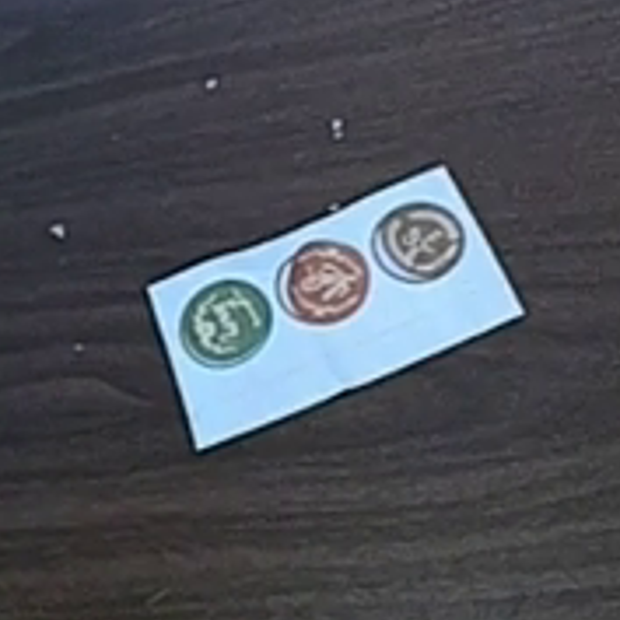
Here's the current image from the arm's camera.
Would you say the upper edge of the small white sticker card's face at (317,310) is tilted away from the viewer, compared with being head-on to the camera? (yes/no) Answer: yes
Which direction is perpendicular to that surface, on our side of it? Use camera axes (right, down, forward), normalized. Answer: [-0.15, -0.52, -0.84]
